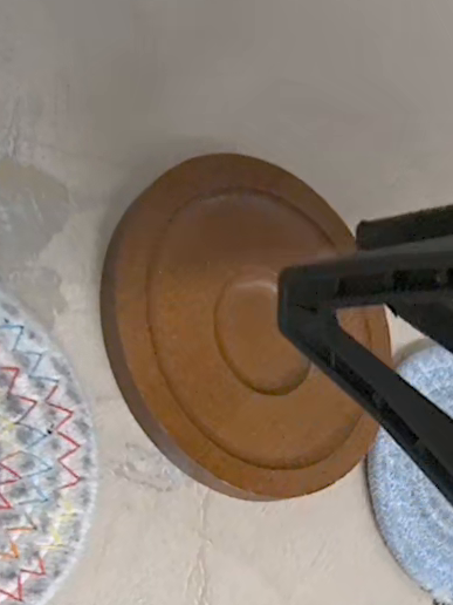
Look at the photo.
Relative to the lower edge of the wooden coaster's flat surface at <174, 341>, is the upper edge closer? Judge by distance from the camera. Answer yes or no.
No
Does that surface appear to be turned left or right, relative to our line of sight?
Right
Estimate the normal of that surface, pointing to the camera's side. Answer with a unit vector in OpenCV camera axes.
x=0.52, y=-0.27, z=-0.81
